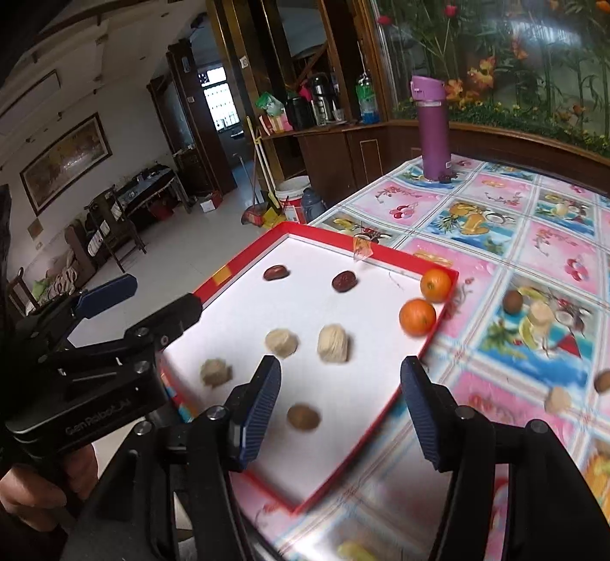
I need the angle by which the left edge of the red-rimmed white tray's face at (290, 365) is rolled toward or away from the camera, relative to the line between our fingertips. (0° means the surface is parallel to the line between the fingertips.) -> 10° away from the camera
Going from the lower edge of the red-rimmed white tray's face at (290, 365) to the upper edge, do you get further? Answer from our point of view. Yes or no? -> yes
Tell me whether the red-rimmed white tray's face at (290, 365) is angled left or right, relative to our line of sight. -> left
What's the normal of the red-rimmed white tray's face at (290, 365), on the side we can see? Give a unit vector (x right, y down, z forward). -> x=-0.25, y=-0.72, z=-0.64
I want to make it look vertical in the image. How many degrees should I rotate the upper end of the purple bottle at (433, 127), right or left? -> turn it 5° right
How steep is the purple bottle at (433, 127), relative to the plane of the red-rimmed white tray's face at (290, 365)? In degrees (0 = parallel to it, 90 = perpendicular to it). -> 88°
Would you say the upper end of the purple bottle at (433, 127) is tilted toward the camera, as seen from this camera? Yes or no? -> yes
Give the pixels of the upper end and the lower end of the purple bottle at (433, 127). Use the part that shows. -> (426, 75) and (436, 180)
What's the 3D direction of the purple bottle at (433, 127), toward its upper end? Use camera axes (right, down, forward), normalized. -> x=-0.29, y=-0.73, z=-0.62
